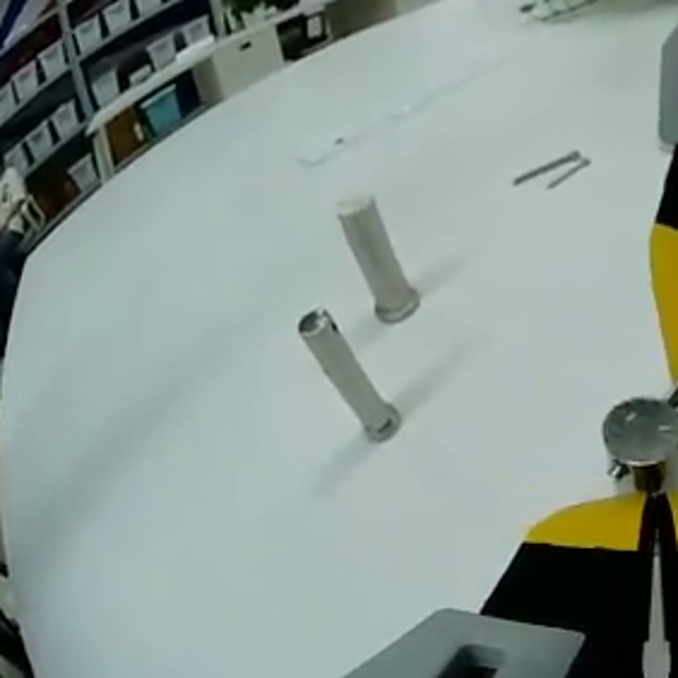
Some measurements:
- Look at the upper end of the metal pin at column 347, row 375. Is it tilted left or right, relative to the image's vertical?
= Left
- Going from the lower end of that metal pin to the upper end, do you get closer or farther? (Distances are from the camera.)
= Closer
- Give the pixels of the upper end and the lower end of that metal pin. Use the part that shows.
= column 306, row 313 and column 391, row 435
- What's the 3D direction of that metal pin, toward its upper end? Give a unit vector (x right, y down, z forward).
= [-0.44, -0.66, -0.61]
